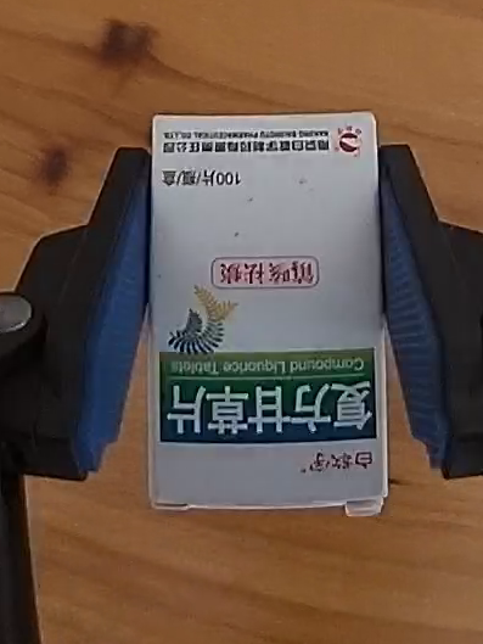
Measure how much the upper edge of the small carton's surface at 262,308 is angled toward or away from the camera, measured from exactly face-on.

Away from the camera by 3°

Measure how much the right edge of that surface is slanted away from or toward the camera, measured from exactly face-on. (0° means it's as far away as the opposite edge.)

Away from the camera by 3°

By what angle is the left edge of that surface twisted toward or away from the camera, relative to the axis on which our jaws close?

Toward the camera by 3°

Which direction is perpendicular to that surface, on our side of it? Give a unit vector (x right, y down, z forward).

(0.03, -0.03, -1.00)

